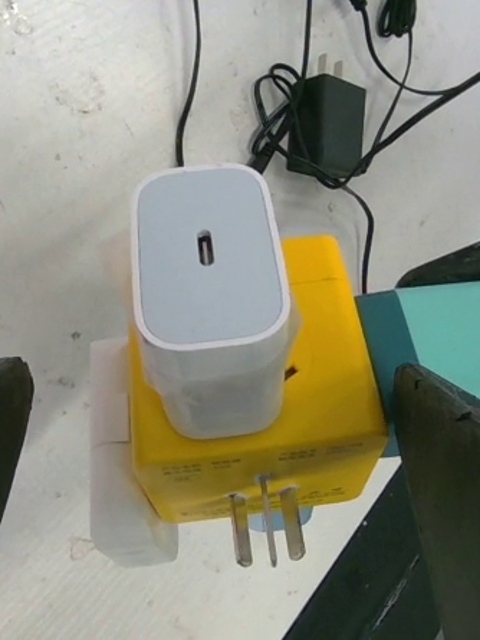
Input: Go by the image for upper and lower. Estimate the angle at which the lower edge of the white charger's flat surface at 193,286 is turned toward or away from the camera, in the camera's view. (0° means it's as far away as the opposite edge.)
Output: 28° toward
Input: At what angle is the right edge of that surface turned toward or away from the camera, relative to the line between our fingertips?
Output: 2° toward
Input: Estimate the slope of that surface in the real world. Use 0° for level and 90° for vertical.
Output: 50°
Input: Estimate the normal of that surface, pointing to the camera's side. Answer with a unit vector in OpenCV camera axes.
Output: [-0.04, -0.42, -0.90]
